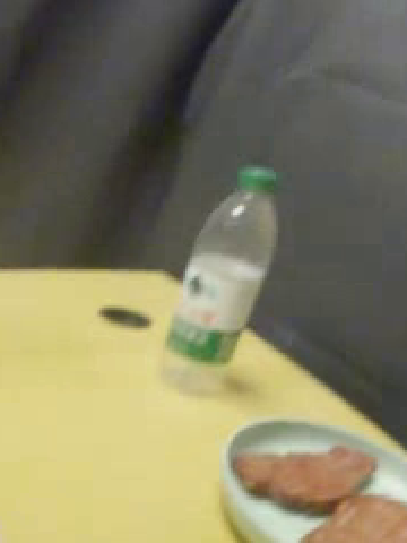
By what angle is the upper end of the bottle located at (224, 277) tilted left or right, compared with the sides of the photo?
20° right
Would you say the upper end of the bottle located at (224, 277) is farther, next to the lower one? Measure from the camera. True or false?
false
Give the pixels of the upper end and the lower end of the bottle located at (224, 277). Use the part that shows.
(266, 168) and (184, 389)
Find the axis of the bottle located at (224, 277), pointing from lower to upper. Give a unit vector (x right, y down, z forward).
x=0.28, y=-0.94, z=-0.18
